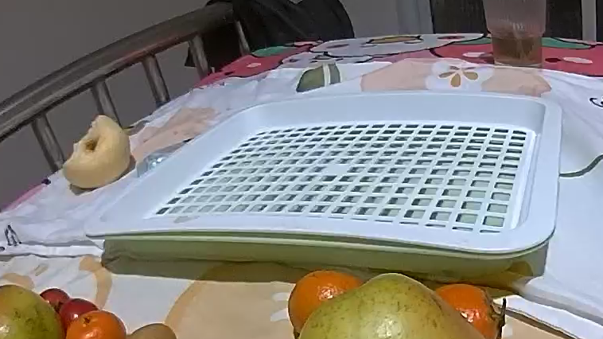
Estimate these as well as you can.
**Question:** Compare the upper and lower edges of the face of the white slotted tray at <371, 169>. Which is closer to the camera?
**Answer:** the lower edge

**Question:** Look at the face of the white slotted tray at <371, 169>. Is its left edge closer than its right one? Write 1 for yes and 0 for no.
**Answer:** 0

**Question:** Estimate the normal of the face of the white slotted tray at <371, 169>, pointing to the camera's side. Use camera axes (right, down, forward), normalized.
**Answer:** (-0.22, -0.90, -0.38)

